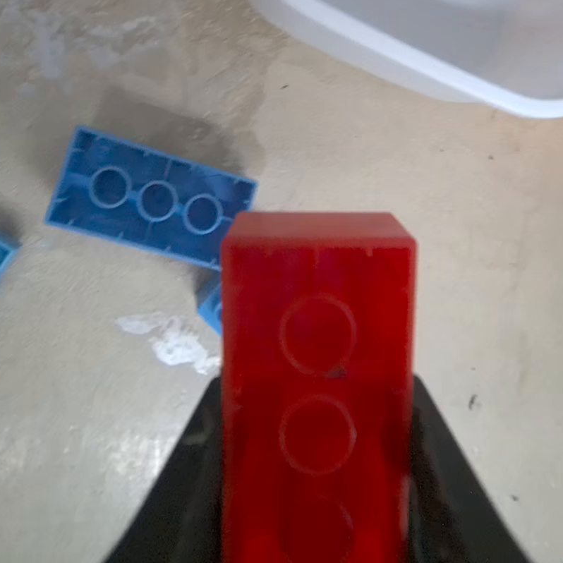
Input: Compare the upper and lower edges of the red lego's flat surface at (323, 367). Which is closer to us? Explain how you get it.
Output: Normal (right, down, forward): (-0.03, 0.28, -0.96)
Result: the upper edge
